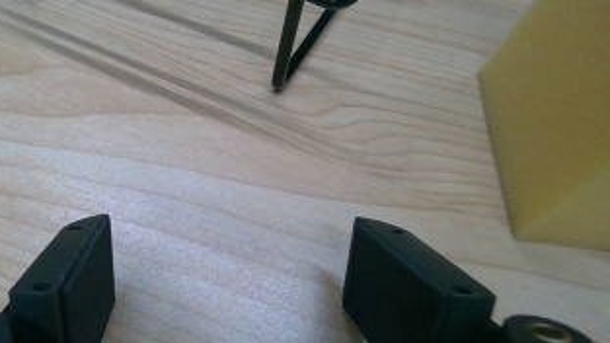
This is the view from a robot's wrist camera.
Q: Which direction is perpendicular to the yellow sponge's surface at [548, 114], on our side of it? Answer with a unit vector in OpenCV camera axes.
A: [-0.97, -0.17, -0.17]
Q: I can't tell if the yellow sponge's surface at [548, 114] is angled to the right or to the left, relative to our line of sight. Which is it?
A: Left
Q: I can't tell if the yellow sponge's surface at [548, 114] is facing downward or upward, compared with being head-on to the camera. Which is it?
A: Up
